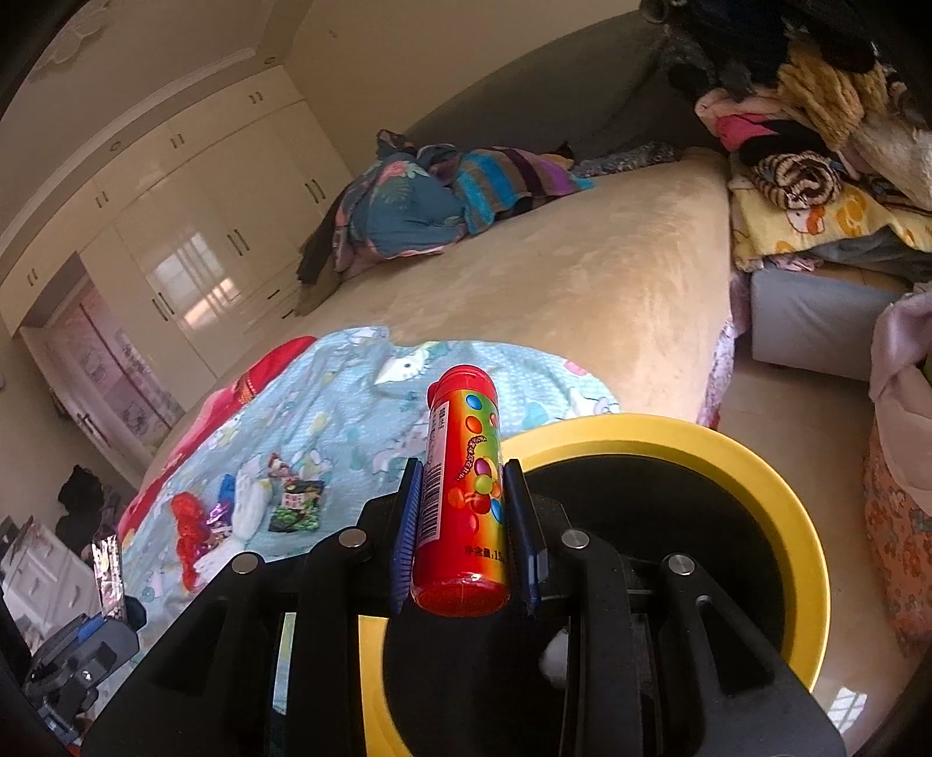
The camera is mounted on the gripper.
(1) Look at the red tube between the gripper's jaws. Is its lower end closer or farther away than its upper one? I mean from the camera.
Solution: closer
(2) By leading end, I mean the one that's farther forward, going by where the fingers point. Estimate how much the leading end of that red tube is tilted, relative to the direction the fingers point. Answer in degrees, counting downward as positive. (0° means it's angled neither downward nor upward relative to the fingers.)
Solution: -25
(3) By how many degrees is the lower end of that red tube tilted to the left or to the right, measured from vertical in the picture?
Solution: left by 3°
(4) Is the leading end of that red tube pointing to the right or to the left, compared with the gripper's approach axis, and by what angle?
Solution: right by 2°
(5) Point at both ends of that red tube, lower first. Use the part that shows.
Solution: [454, 616] and [466, 365]
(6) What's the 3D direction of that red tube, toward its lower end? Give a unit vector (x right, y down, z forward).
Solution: [-0.03, 0.63, -0.78]
